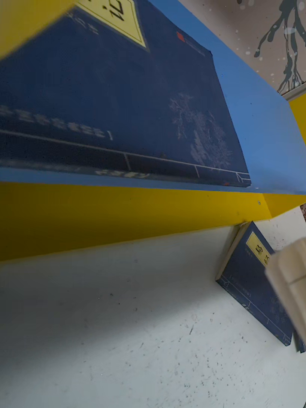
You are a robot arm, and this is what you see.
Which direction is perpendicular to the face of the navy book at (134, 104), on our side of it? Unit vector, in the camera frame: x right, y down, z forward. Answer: [0.63, -0.33, -0.70]
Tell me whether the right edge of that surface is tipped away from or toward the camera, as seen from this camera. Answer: away
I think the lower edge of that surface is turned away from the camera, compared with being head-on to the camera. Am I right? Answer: nope
